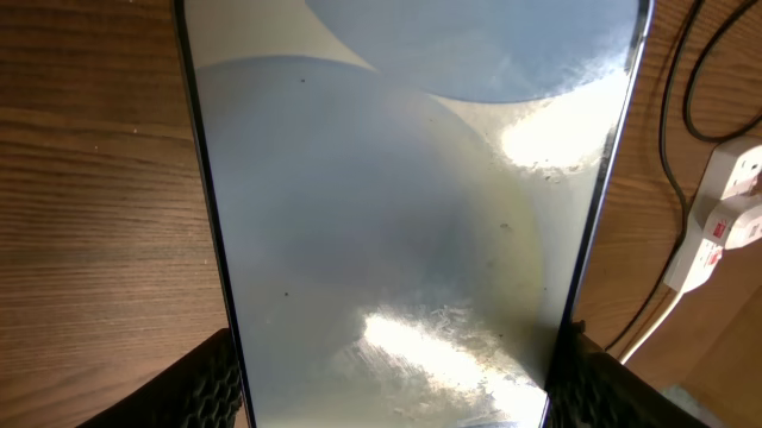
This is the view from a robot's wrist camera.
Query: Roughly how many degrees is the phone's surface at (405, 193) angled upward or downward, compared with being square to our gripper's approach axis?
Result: 3 degrees up.
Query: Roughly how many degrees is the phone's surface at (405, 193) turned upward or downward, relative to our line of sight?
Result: 20 degrees down.
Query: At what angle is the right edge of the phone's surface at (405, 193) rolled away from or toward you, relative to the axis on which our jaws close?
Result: 1 degree toward.
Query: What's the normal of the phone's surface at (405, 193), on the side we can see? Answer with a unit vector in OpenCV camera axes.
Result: [-0.03, 0.39, -0.92]
